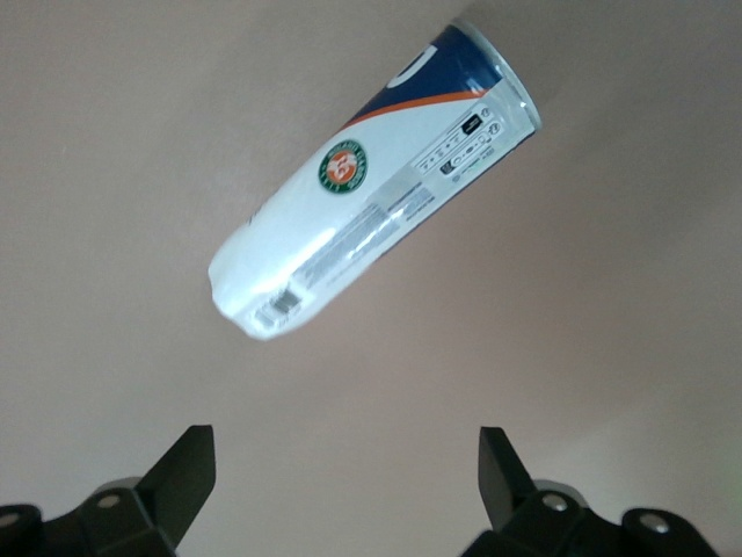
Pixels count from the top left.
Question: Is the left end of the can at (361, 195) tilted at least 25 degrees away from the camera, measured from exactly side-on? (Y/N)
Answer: N

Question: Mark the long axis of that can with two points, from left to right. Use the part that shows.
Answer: (229, 320) and (505, 61)

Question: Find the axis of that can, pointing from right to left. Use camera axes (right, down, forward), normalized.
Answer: [-0.72, 0.62, 0.31]

